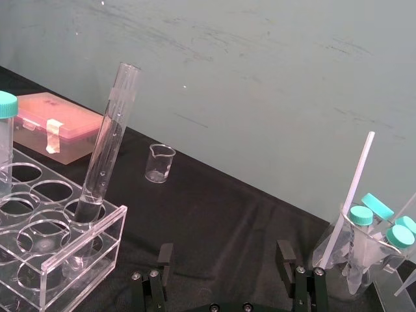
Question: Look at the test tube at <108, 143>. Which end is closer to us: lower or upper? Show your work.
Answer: Ends: upper <131, 65>; lower <85, 223>
Axis, lower to upper (right, down, forward): (0.36, -0.91, -0.22)
Result: The upper end.

